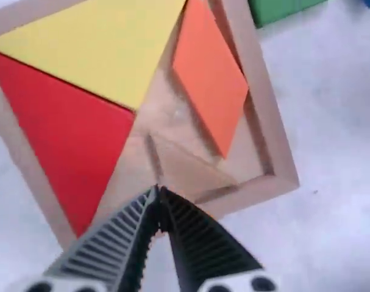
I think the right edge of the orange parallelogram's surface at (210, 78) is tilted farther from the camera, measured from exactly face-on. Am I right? Yes
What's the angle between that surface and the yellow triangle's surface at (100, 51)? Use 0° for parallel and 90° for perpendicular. 2 degrees
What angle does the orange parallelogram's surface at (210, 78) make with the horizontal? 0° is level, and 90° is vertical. 2 degrees
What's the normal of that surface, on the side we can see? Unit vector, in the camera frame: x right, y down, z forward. (0.13, 0.25, -0.96)
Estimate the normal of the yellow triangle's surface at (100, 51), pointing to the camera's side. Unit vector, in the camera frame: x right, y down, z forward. (0.10, 0.25, -0.96)
